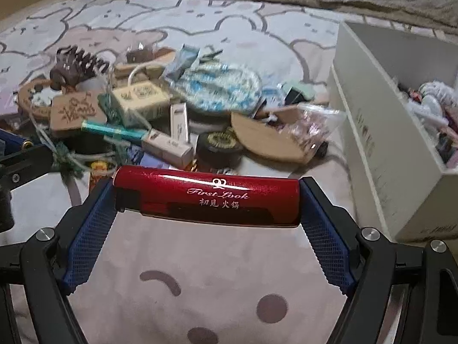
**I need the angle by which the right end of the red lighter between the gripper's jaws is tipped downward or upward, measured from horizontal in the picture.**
6 deg downward

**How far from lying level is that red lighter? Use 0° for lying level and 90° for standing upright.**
4 deg

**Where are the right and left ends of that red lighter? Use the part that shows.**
301,205 and 112,186

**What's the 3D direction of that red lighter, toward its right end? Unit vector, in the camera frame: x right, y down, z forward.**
(0.99, 0.09, 0.05)

